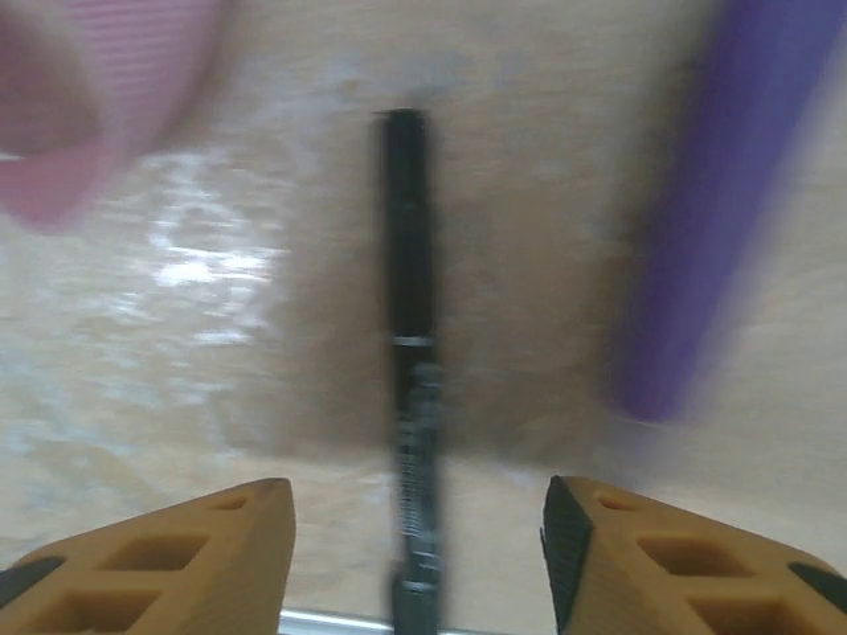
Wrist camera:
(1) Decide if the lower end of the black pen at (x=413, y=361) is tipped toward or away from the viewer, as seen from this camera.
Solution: Away from the viewer
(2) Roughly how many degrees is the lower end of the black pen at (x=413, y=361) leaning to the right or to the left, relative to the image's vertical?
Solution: To the right by 2°
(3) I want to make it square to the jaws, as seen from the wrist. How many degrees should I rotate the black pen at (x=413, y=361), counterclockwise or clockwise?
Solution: Turn it clockwise by 1°
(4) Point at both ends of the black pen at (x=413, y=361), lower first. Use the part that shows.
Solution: (x=423, y=634) and (x=405, y=109)
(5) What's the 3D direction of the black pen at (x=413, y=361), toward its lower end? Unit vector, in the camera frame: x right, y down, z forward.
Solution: (0.02, 0.92, 0.39)
